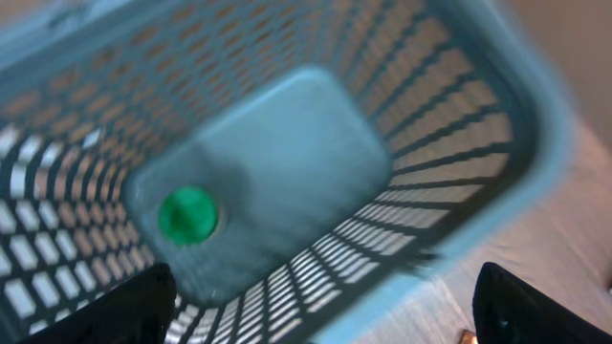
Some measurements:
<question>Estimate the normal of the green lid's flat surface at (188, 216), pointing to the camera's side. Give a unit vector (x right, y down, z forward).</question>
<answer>[0.11, -0.15, -0.98]</answer>
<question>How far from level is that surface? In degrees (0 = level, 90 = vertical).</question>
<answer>2 degrees</answer>
